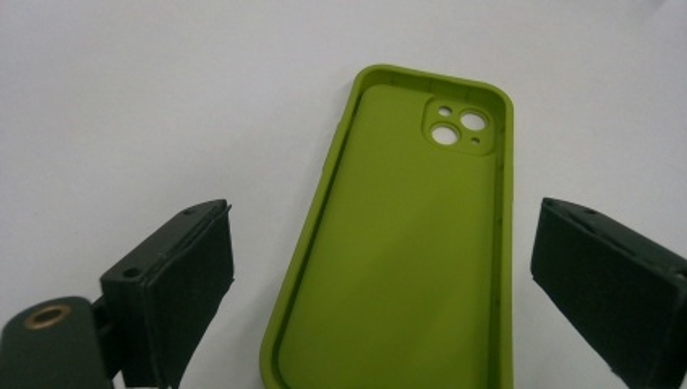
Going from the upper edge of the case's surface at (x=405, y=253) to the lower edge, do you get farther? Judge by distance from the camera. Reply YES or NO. NO
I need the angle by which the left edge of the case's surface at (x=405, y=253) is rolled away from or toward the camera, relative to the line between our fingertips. 1 degree toward the camera.
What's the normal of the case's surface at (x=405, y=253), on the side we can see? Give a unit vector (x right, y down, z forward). (0.02, -0.52, -0.85)
